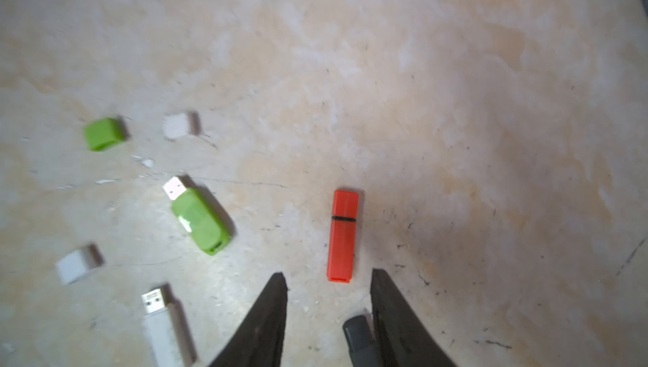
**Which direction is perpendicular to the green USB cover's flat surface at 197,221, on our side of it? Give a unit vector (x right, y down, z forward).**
(-0.01, 0.00, -1.00)

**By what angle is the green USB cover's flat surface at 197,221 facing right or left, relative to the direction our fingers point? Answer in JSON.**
{"direction": "none", "degrees": 0}

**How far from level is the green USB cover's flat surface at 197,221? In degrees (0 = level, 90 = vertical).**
2°.

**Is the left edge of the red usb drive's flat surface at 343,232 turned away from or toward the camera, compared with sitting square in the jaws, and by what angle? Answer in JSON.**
{"direction": "toward", "degrees": 2}

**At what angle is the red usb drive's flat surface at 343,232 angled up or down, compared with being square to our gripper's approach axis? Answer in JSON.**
{"direction": "up", "degrees": 33}

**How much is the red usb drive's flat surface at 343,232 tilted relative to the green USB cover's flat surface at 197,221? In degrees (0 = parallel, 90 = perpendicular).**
3°.

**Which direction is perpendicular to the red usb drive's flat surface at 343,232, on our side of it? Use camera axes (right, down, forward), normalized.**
(0.03, -0.02, -1.00)

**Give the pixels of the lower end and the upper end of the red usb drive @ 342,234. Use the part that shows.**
339,282 and 345,190

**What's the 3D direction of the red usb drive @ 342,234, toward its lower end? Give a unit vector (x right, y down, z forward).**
(-0.08, 1.00, -0.02)

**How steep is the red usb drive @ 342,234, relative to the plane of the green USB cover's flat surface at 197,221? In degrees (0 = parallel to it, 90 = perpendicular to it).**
1°.

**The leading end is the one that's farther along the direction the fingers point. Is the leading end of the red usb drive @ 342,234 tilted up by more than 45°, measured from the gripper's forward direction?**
Yes.

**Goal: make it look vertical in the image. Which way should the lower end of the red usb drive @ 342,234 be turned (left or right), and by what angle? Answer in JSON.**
{"turn": "right", "degrees": 4}

